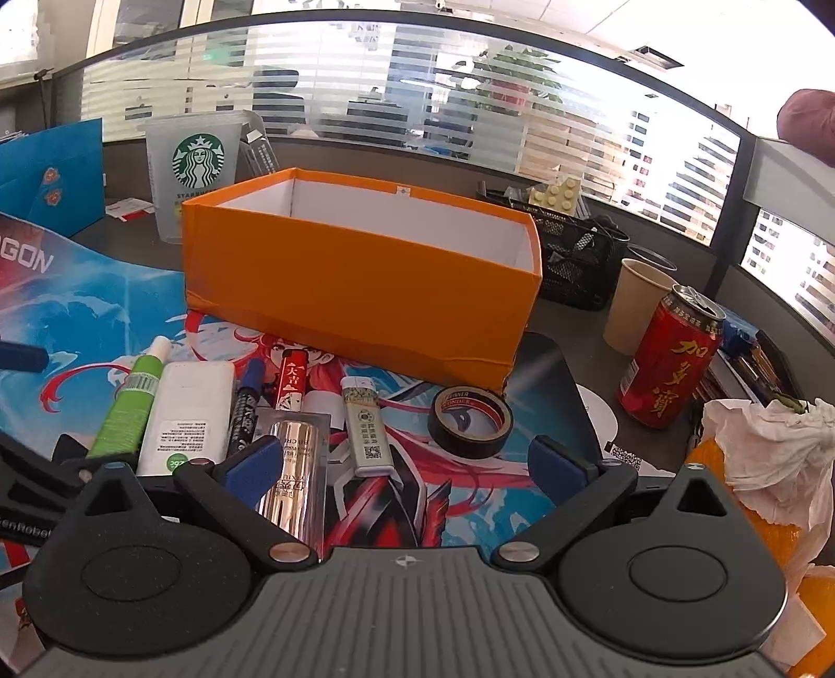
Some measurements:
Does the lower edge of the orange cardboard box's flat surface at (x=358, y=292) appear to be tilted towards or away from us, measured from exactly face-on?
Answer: Away.
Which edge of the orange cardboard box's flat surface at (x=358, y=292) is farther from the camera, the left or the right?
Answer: Left.
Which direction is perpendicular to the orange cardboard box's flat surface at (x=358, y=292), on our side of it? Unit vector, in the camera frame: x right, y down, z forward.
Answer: (-0.23, 0.48, -0.85)
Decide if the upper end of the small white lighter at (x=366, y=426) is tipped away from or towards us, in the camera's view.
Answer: Away.
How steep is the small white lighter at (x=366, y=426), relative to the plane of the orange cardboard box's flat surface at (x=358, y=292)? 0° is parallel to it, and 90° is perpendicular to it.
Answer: 62°.
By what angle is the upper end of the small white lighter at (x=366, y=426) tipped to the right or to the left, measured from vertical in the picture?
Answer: 12° left.
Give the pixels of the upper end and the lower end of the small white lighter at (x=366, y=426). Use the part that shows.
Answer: (x=355, y=374) and (x=377, y=478)
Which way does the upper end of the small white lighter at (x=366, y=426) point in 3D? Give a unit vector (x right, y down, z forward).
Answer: (-0.25, -0.58, 0.78)
